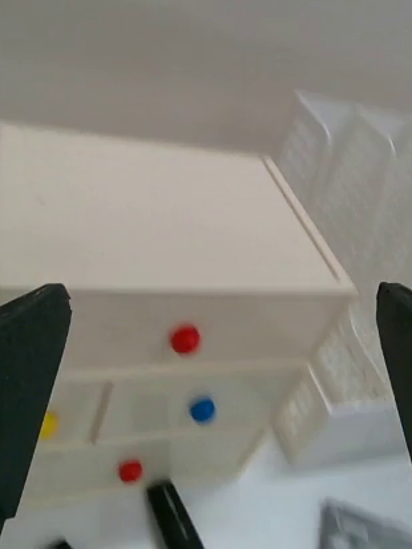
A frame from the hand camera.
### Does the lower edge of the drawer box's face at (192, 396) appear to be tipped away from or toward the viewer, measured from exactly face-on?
Away from the viewer

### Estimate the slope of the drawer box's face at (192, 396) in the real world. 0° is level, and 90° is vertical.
90°

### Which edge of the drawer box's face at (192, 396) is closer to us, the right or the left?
The left edge

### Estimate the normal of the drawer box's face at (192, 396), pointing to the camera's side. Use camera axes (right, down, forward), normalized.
[0.26, 0.69, -0.68]

